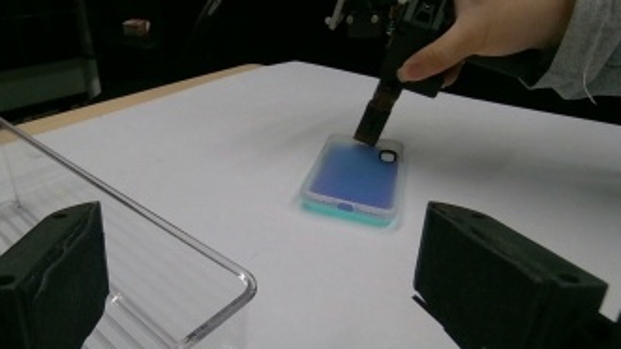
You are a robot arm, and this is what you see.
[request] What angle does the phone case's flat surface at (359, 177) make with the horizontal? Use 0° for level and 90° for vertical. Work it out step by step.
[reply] Normal (right, down, forward): x=0.10, y=-0.88, z=-0.46
Up: x=0.11, y=-0.88, z=-0.46
Result: 1°
